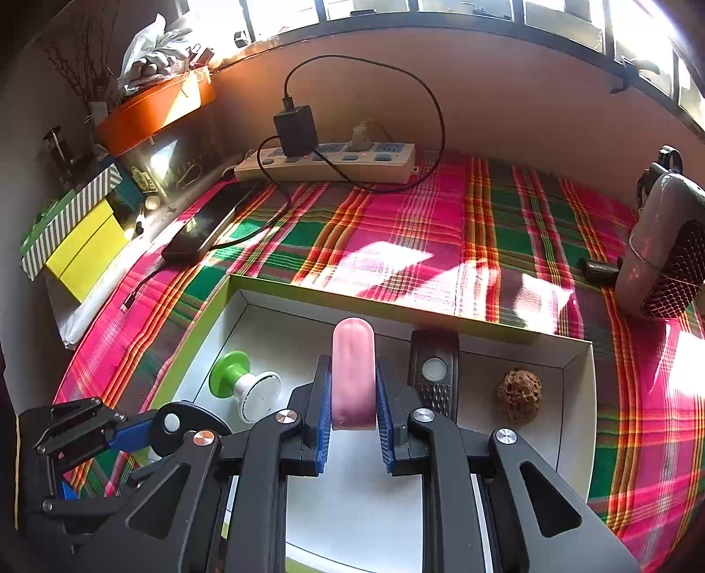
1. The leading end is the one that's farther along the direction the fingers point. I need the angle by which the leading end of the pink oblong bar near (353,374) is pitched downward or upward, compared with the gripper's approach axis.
50 deg up
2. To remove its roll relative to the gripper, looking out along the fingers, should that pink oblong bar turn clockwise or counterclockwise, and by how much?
0 deg
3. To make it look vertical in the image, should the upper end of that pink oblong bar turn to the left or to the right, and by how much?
0 deg
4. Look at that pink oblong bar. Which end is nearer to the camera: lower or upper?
lower
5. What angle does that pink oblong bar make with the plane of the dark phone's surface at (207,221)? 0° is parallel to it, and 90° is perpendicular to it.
15 deg
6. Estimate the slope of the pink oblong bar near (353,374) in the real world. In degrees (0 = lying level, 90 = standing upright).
13 deg
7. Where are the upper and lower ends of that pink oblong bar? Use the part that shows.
(353,318) and (353,429)
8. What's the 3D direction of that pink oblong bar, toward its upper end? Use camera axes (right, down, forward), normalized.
[0.00, -0.89, 0.46]
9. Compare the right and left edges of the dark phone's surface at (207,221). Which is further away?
left
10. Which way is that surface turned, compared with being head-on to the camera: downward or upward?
up
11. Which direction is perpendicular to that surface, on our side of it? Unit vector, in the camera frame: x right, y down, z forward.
[-0.15, -0.66, -0.73]
